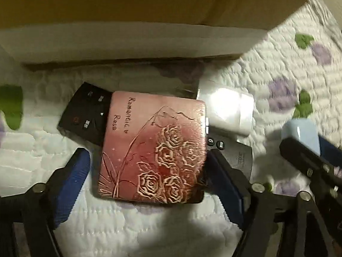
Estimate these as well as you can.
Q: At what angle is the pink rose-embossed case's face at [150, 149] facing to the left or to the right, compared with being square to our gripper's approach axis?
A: right by 1°
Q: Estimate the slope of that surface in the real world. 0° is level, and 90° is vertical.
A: 10°
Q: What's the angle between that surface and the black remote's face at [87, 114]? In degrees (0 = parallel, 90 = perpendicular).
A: 6°
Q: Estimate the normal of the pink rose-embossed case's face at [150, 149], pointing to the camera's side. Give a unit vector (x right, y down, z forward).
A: (0.16, -0.18, -0.97)
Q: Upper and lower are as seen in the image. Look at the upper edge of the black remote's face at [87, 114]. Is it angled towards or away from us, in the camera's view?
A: away
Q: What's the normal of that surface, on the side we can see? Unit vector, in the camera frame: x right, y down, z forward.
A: (0.19, -0.29, -0.94)
